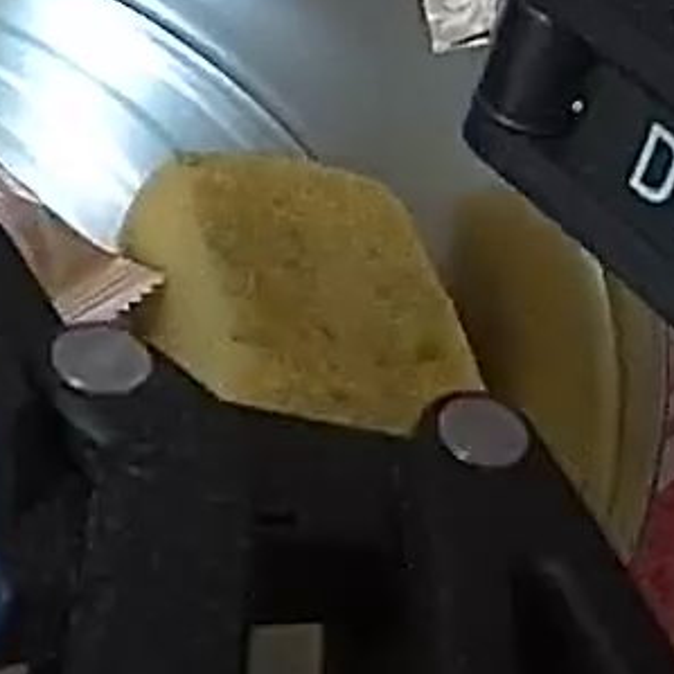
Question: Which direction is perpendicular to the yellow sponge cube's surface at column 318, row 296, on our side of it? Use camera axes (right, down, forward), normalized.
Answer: x=0.38, y=-0.62, z=-0.68

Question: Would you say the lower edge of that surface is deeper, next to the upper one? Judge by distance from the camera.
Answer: No

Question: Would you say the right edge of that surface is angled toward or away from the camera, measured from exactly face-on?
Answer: Away from the camera

